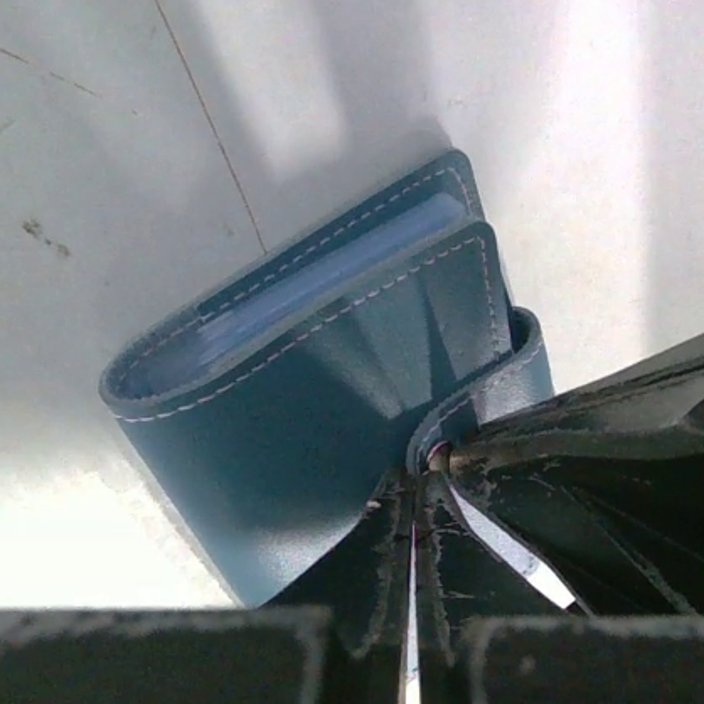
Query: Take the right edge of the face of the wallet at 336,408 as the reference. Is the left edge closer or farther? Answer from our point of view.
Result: closer
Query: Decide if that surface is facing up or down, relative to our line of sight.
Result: down
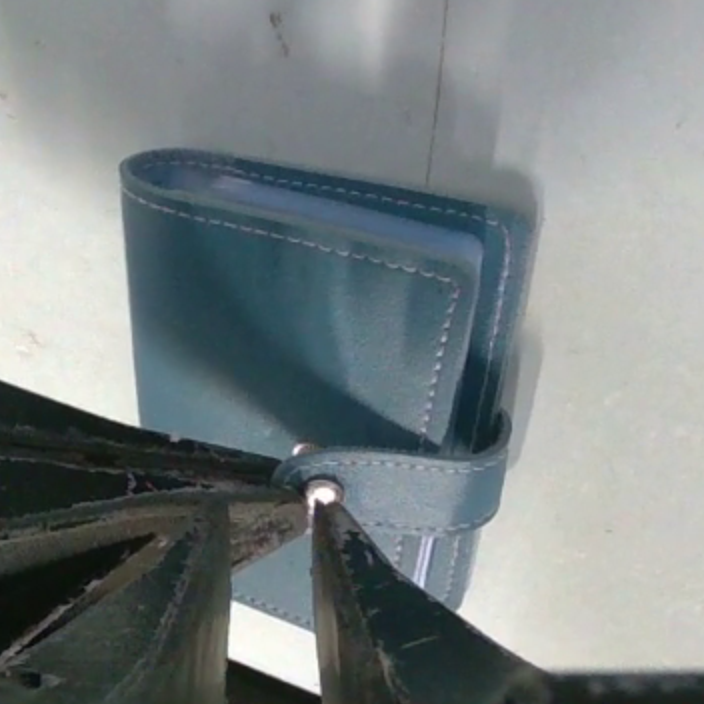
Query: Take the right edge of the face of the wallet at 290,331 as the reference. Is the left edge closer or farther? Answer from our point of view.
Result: farther
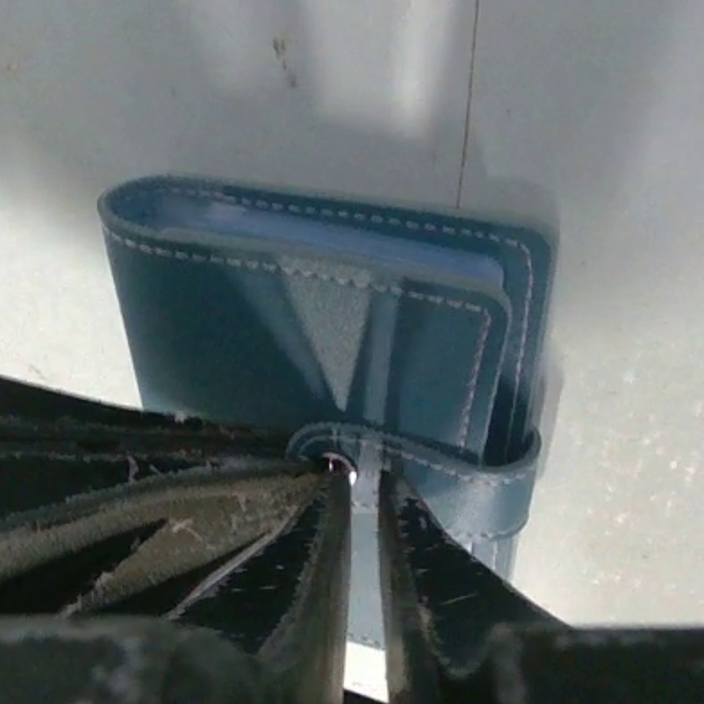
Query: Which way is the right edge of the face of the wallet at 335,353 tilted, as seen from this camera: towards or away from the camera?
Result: towards
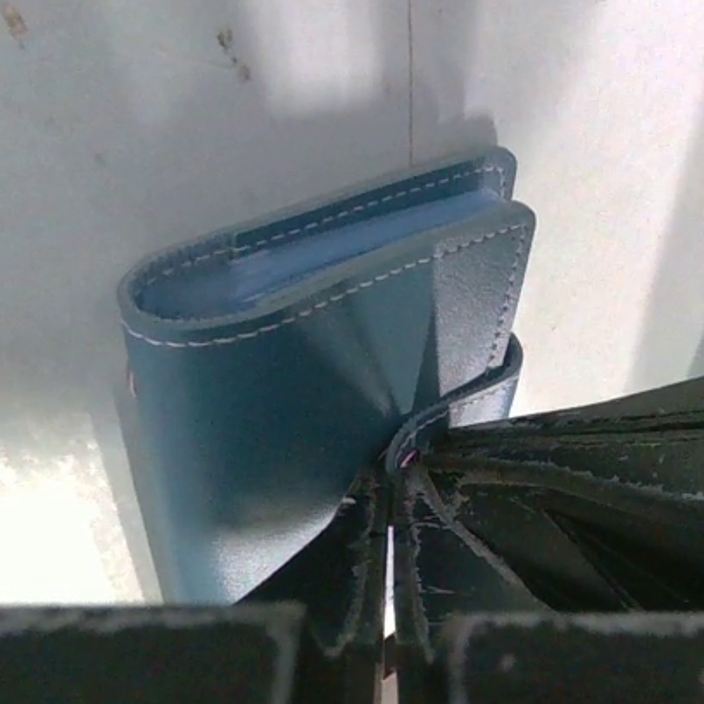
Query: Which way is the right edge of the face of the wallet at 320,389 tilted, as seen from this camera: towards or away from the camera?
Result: away
